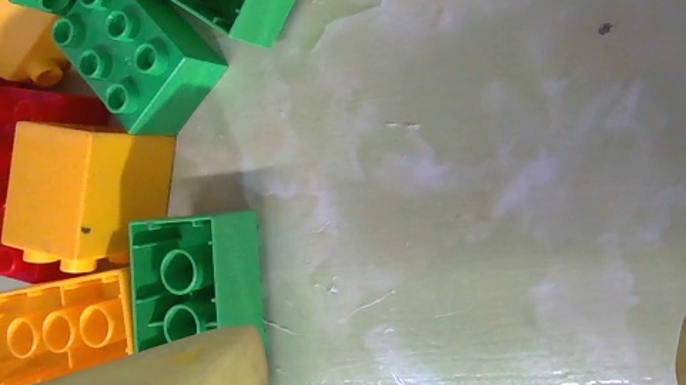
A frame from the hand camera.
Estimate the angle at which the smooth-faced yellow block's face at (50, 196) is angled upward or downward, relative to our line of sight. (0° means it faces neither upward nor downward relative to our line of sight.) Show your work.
Normal (right, down, forward): (-0.47, 0.05, -0.88)
Result: Downward by 3 degrees
